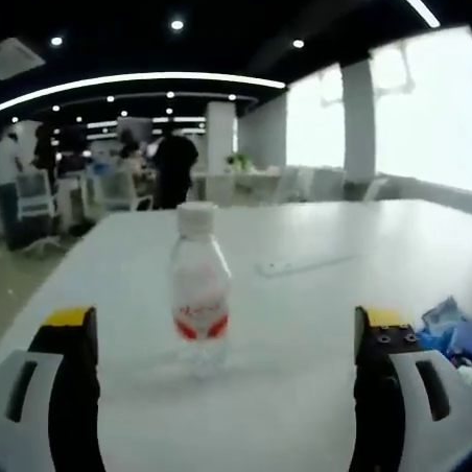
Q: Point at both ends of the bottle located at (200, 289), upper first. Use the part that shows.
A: (194, 201) and (209, 376)
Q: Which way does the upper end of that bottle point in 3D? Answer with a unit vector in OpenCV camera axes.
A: (-0.04, -0.98, -0.18)
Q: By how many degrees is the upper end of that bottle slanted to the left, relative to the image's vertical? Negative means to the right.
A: 5
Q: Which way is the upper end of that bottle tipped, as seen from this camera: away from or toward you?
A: toward
